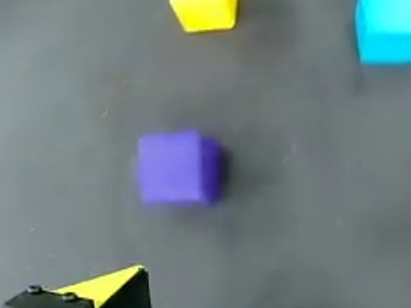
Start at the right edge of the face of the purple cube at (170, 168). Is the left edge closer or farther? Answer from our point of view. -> Farther
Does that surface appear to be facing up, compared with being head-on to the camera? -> Yes
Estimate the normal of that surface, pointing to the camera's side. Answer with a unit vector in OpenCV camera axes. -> (-0.28, -0.21, -0.94)
